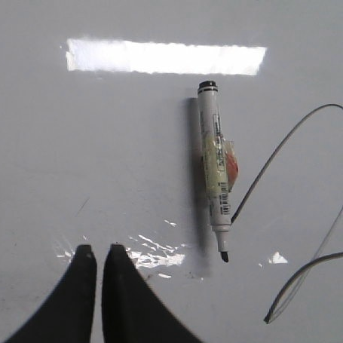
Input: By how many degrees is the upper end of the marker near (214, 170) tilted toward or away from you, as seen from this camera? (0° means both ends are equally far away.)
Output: Away by 8 degrees.
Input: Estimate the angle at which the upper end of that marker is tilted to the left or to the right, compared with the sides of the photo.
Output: Left by 6 degrees.
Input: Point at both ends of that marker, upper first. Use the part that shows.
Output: (206, 81) and (224, 262)
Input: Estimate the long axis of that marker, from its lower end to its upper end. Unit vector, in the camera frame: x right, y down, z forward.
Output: [-0.07, -0.99, 0.14]
